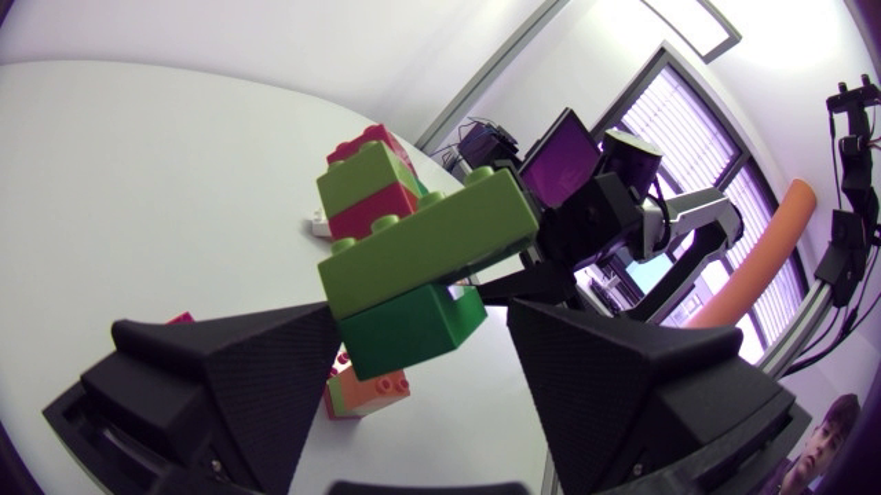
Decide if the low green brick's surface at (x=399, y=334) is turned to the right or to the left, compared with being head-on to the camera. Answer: To the left
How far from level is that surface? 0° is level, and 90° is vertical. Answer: 74°
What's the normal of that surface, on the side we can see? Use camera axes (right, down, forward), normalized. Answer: (-0.18, 0.00, -0.98)
